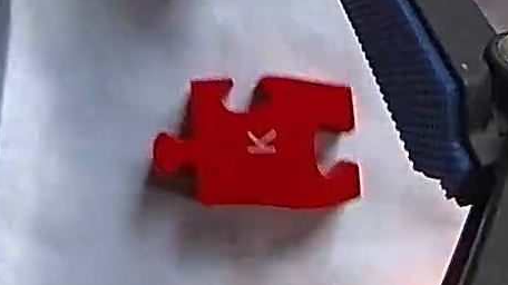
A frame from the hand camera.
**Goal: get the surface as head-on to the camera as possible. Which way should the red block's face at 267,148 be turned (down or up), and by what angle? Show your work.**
Normal (right, down, forward): x=0.06, y=0.03, z=-1.00
Result: Turn it up by 2 degrees

